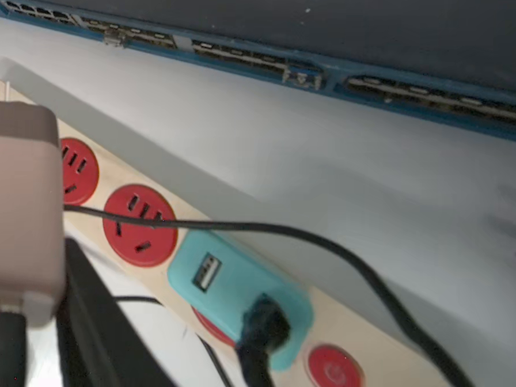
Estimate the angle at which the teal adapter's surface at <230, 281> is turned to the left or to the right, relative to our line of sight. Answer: 5° to the left
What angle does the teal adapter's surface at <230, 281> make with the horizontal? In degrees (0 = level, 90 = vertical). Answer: 4°
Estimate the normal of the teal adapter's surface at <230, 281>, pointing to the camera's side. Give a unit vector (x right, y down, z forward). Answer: (-0.03, -0.04, -1.00)
